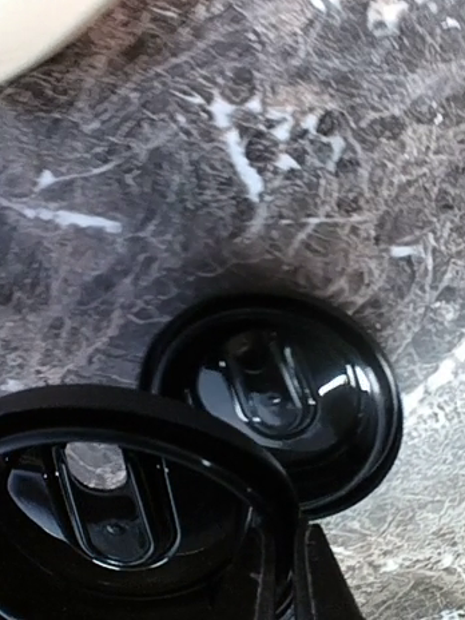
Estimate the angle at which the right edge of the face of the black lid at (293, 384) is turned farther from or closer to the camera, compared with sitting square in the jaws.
4 degrees closer
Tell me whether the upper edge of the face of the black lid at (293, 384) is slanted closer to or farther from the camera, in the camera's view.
closer
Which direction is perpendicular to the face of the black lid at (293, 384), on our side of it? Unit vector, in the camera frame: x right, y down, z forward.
[-0.18, 0.21, -0.96]
